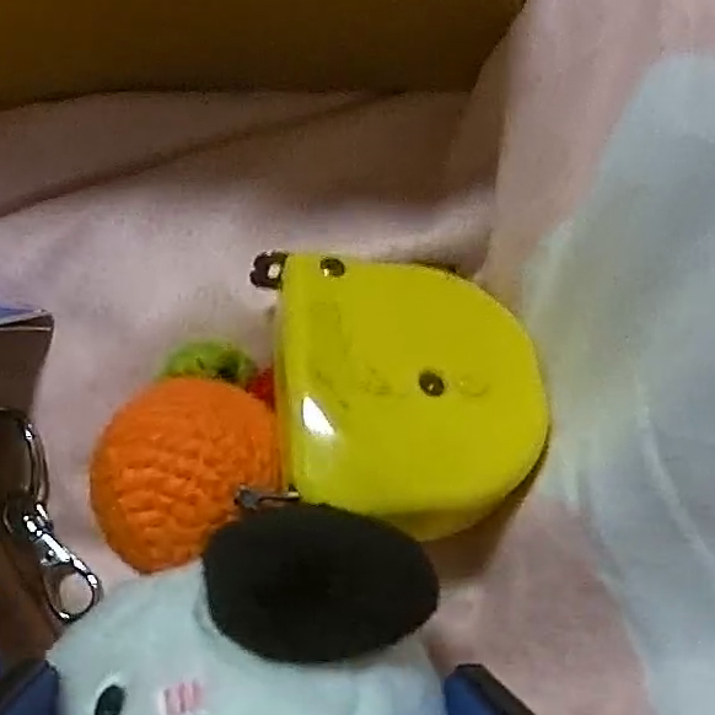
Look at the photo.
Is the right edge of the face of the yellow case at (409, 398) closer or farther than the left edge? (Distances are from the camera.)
farther
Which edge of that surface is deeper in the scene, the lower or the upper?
upper
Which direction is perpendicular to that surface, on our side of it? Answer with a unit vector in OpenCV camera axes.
(0.28, -0.40, -0.88)
